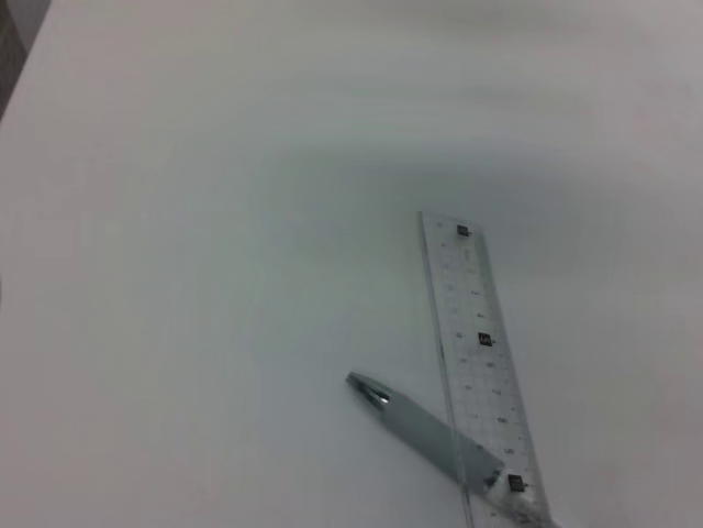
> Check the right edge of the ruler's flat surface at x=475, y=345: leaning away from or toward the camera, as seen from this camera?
away from the camera
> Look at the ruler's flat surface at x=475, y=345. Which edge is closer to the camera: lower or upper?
the lower edge
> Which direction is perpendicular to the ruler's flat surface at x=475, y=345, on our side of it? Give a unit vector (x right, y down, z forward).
x=0.10, y=-0.54, z=-0.83
